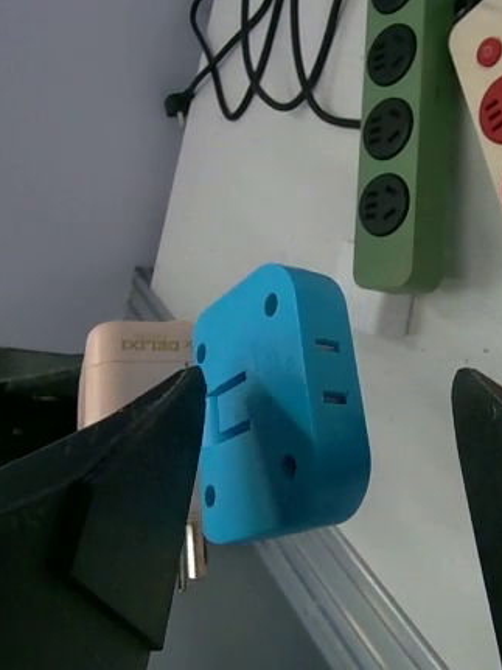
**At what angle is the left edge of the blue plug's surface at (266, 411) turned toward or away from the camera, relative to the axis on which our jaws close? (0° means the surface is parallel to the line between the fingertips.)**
49 deg away from the camera

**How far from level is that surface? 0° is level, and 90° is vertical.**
5 deg

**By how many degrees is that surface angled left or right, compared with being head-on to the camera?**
55 deg left

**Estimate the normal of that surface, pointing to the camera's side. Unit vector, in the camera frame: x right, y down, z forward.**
(-0.84, -0.09, -0.54)

